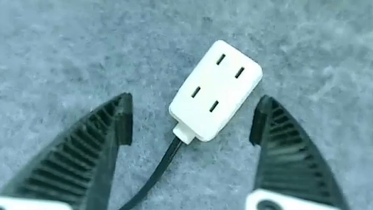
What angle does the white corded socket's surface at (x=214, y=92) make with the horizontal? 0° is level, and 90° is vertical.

9 degrees

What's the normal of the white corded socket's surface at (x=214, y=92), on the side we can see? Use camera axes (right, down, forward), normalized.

x=-0.22, y=0.01, z=-0.98

